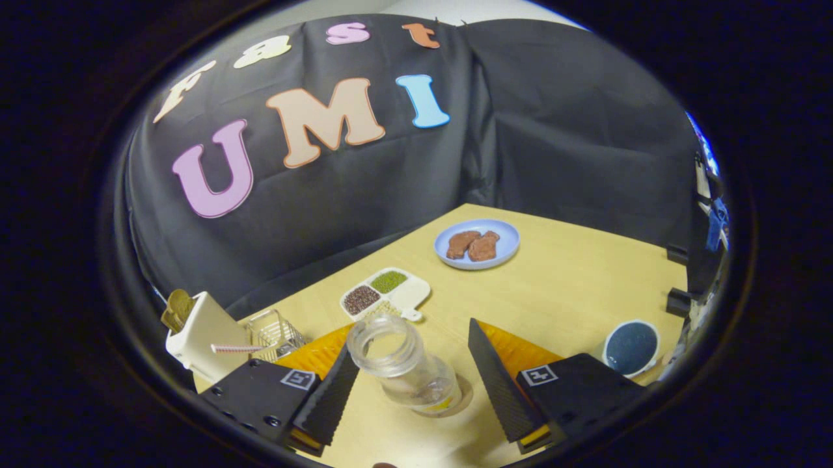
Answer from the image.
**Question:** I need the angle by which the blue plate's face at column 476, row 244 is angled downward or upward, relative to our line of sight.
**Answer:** Up by 53°.

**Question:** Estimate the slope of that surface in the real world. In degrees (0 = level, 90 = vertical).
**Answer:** 6°.

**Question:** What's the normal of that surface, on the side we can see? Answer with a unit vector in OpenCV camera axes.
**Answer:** (-0.18, -0.83, -0.52)

